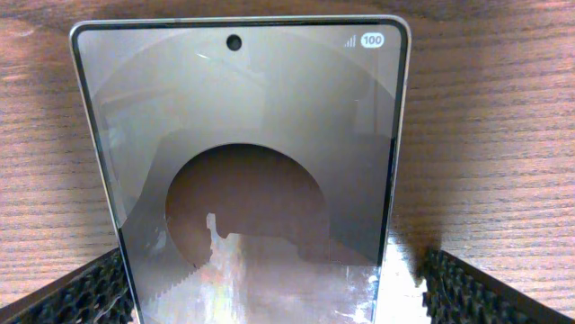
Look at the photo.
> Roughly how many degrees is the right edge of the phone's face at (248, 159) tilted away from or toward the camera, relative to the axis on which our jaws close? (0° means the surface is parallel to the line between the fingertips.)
Toward by 1 degree
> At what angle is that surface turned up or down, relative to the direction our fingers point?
Up by 6 degrees
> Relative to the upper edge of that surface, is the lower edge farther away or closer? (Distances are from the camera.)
Farther away
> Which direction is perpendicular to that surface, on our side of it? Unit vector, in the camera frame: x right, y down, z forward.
x=-0.02, y=0.34, z=-0.94
